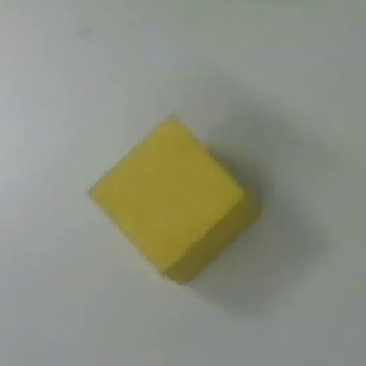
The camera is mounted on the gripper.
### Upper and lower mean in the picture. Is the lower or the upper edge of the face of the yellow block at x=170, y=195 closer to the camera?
lower

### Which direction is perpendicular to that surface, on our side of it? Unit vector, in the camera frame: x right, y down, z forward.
[-0.19, -0.17, -0.97]

